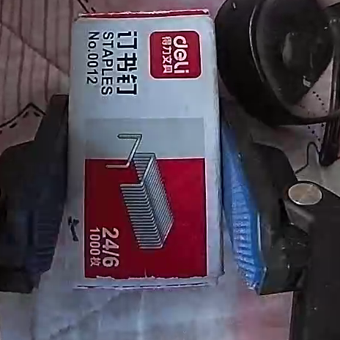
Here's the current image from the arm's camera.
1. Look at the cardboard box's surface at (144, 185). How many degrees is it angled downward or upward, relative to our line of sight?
down by 2 degrees
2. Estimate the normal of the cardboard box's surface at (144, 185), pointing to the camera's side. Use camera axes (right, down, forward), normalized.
[0.02, 0.00, -1.00]
